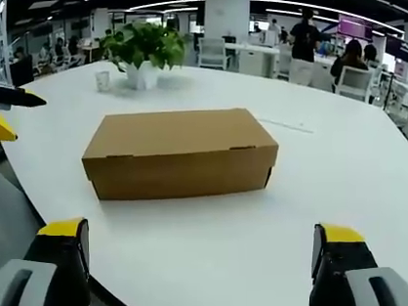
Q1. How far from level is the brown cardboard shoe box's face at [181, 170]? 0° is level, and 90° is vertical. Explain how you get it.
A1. Normal (right, down, forward): x=0.17, y=0.57, z=-0.80
Up: x=0.02, y=-0.83, z=-0.55
Result: 88 degrees

